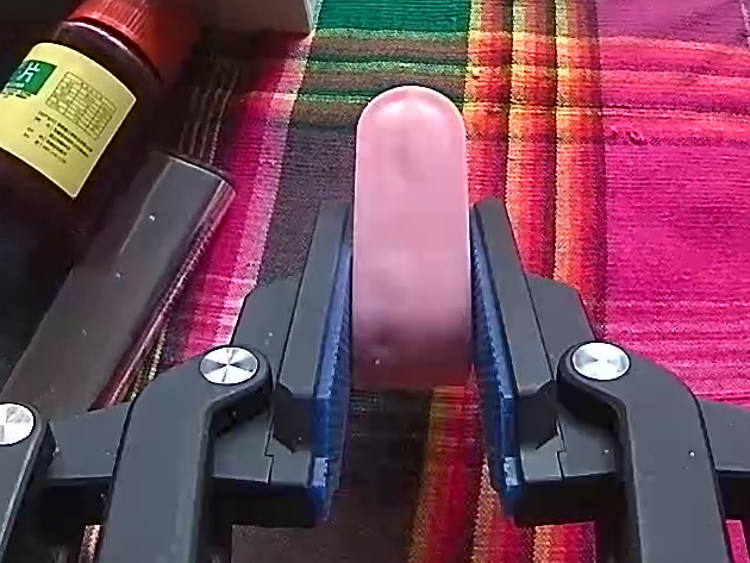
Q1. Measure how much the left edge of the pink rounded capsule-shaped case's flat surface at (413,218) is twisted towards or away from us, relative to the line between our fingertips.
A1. 2 degrees away

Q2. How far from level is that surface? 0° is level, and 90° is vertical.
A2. 8 degrees

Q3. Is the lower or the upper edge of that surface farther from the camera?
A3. upper

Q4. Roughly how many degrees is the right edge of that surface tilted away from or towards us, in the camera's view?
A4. 1 degree towards

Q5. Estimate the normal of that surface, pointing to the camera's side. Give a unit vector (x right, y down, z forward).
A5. (-0.07, -0.22, -0.97)

